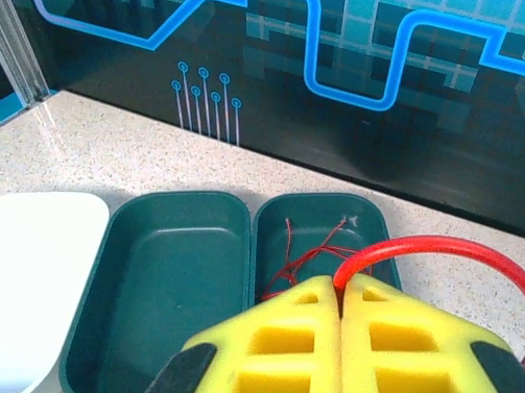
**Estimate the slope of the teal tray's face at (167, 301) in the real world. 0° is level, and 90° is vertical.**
1°.

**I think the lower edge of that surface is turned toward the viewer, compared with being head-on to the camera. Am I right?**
Yes.

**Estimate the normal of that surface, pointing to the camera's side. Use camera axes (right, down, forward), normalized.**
[-0.02, -0.66, -0.75]

